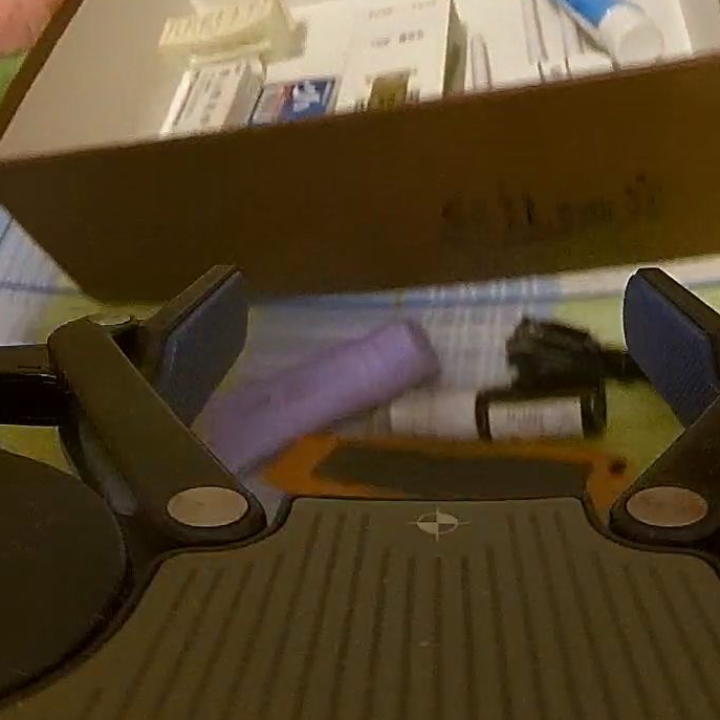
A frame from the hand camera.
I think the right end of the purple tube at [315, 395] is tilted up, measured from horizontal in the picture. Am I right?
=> yep
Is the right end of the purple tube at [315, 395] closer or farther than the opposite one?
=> closer
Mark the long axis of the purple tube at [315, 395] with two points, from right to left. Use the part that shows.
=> [429, 341] and [201, 445]
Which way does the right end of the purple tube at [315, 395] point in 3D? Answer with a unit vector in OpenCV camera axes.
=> (0.85, -0.42, -0.31)
